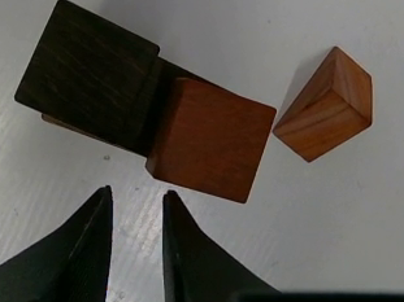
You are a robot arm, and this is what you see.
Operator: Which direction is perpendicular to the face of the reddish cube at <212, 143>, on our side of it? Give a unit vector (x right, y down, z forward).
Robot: [0.27, 0.16, -0.95]
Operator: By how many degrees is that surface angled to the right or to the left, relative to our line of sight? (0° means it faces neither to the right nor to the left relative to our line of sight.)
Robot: right by 17°
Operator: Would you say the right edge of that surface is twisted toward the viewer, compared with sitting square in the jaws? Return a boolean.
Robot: false
